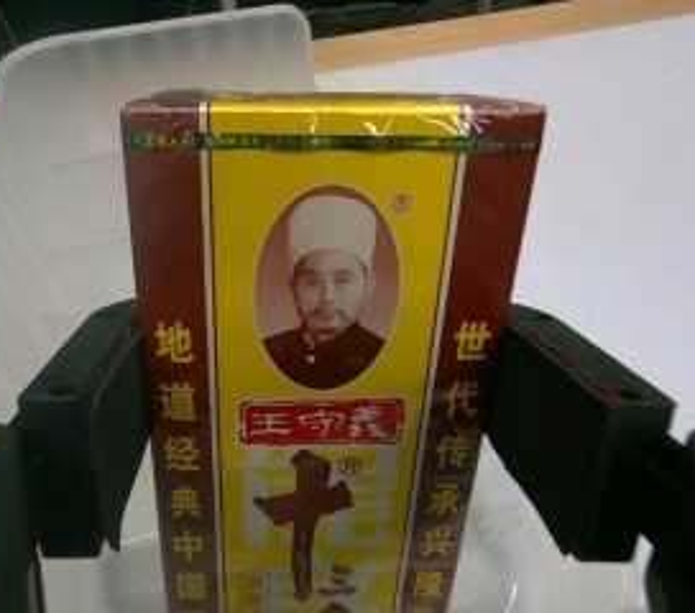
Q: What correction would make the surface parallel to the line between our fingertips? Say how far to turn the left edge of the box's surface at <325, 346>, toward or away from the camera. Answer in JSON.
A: {"turn": "away", "degrees": 1}
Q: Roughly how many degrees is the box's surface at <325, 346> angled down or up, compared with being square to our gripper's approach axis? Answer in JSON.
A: {"direction": "down", "degrees": 2}
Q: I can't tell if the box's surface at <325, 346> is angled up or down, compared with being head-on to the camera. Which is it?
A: Down.
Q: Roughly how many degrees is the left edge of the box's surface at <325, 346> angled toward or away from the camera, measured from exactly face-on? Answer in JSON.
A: {"direction": "toward", "degrees": 8}
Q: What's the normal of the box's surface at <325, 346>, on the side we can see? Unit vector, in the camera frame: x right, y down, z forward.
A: (0.16, 0.35, -0.92)
